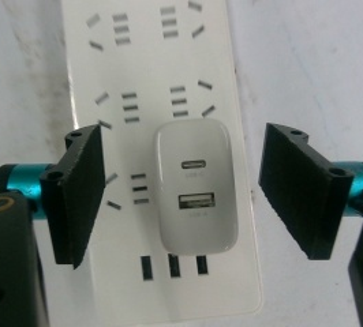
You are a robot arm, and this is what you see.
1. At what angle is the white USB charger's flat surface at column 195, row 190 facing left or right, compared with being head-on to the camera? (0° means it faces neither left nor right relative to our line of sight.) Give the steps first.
Normal (right, down, forward): x=0.02, y=-0.05, z=-1.00
Result: Right by 4 degrees
